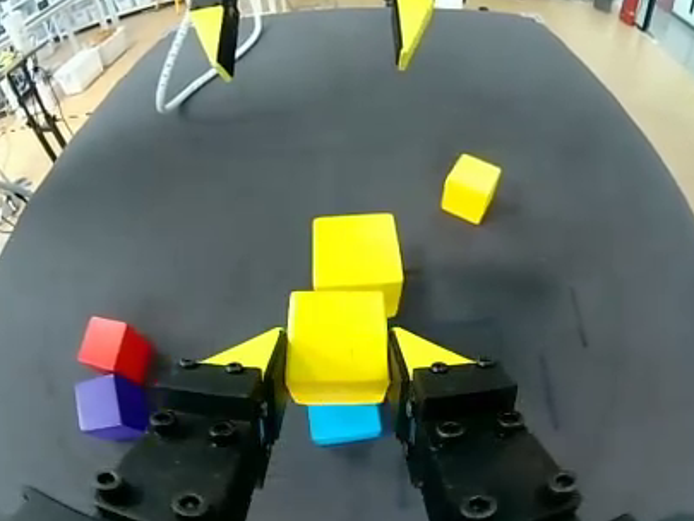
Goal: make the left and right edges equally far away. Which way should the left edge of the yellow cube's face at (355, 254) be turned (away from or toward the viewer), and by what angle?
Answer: turn it toward the viewer by 3°
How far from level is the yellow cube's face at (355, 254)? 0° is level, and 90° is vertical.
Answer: 1°
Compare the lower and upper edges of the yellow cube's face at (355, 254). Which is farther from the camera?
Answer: the upper edge
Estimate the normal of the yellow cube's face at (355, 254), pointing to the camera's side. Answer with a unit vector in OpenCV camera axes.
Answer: x=-0.06, y=-0.51, z=-0.86
